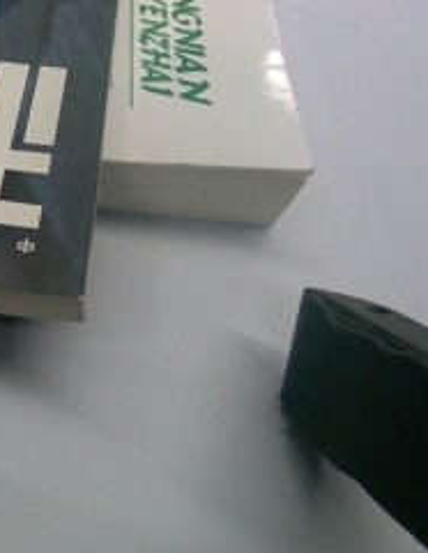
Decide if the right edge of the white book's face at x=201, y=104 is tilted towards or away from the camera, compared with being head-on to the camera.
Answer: away
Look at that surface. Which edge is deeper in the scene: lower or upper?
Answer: upper
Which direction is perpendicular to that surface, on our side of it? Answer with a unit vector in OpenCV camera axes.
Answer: [0.33, -0.48, -0.81]
